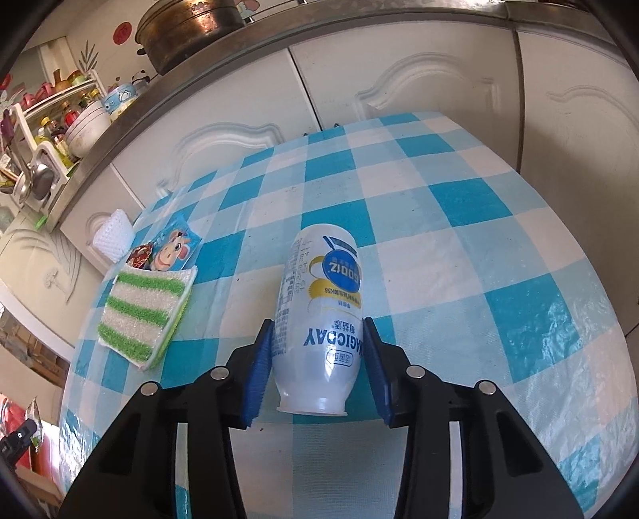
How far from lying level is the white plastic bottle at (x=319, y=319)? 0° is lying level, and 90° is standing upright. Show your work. Ends: lower (x=312, y=414); upper (x=325, y=224)
Axis, upper to lower (right, down, forward): [-0.07, 0.84, -0.54]
Up: [-0.30, -0.63, -0.71]
Result: 7 deg
